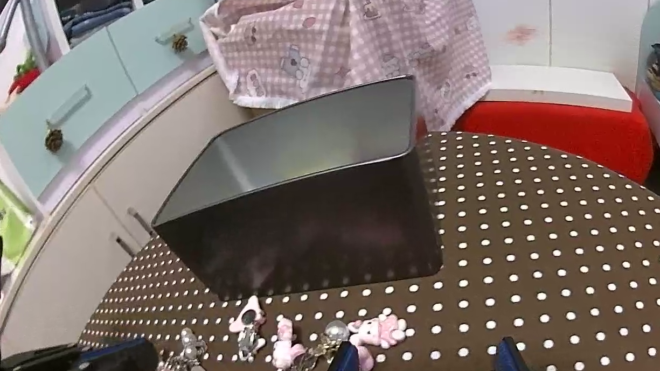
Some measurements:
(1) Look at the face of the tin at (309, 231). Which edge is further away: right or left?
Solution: Left
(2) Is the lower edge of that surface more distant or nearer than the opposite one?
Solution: More distant
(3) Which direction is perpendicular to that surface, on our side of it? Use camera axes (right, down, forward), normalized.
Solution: (-0.16, 0.60, -0.78)
